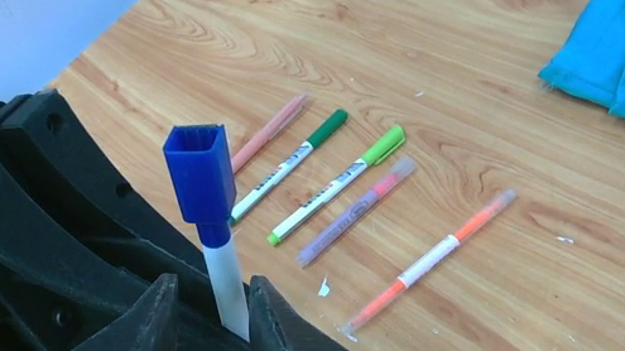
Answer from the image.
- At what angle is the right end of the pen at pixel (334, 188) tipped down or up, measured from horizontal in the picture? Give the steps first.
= Ends: right (404, 130); left (269, 241)
Result: up by 40 degrees
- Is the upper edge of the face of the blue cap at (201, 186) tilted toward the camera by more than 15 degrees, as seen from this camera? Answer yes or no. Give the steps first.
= Normal (right, down, forward): (0.06, 0.59, -0.80)
Result: yes
